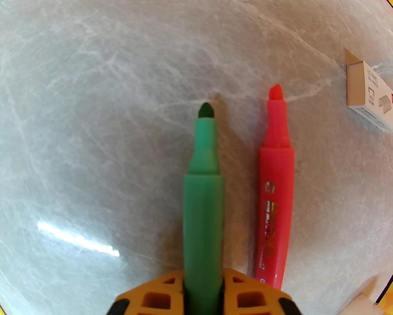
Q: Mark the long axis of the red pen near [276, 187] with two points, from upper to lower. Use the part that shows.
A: [273, 84] and [265, 289]
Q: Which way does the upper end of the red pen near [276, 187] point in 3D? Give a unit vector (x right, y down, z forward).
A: x=-0.04, y=-1.00, z=-0.08
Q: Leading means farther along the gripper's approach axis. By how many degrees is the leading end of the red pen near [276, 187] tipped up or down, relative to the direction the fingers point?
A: 71° up
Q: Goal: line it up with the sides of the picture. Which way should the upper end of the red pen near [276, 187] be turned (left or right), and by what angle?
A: turn it 2° left
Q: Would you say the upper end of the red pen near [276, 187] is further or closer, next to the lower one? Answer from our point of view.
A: closer
